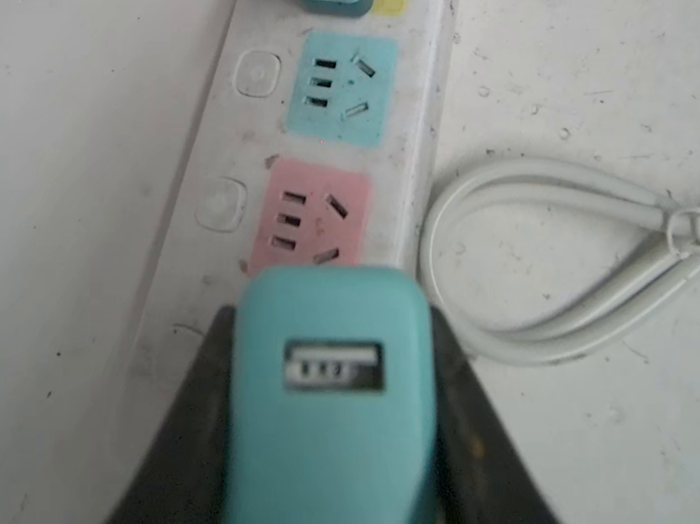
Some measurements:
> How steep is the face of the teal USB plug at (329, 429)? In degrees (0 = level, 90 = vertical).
18 degrees
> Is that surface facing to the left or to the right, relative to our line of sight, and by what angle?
0 degrees
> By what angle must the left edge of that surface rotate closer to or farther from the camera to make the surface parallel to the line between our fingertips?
Turn it closer to the camera by 1 degree
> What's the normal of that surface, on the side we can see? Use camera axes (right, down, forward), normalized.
[0.03, 0.00, -1.00]
